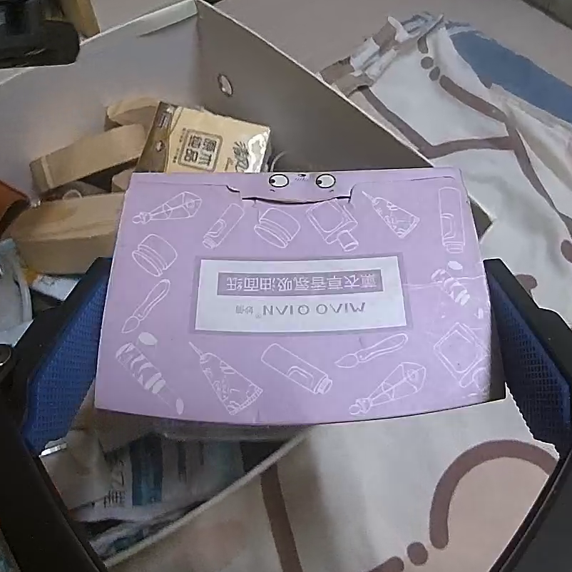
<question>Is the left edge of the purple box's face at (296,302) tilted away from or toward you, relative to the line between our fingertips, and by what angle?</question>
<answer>away by 1 degree</answer>
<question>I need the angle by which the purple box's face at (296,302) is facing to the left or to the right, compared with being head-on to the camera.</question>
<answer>left by 1 degree</answer>
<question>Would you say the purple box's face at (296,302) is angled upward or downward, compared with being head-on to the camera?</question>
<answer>up</answer>
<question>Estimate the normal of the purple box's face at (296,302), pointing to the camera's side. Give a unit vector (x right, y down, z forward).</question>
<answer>x=-0.04, y=-0.30, z=-0.95</answer>
